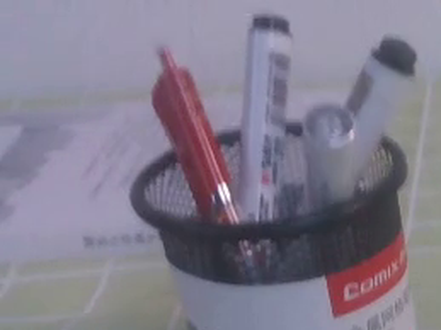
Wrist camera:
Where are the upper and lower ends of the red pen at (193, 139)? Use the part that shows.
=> (159, 48) and (225, 225)
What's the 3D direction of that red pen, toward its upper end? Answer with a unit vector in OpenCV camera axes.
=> x=-0.30, y=-0.91, z=0.30
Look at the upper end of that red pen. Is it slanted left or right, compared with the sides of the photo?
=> Left
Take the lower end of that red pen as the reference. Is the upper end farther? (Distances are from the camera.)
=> Yes
